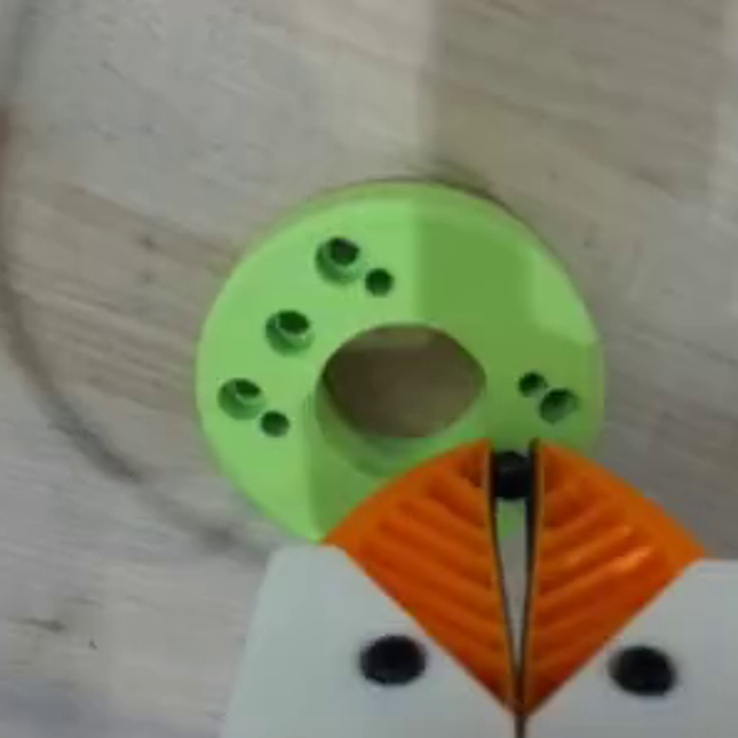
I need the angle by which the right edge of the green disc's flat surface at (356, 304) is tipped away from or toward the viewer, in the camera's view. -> 4° toward
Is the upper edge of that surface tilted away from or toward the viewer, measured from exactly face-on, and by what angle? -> 19° toward
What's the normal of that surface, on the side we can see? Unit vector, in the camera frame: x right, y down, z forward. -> (-0.05, 0.40, -0.92)
